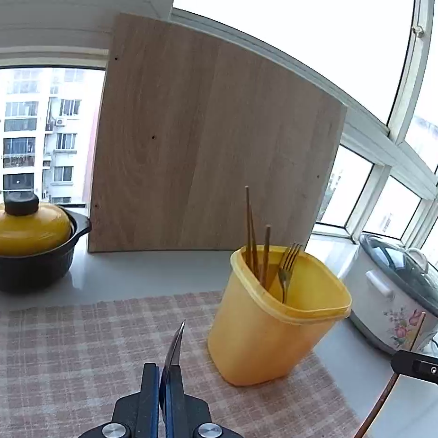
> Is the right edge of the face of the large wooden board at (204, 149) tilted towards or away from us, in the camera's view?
away from us
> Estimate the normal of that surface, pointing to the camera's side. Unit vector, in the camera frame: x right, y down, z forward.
(0.51, 0.36, -0.78)
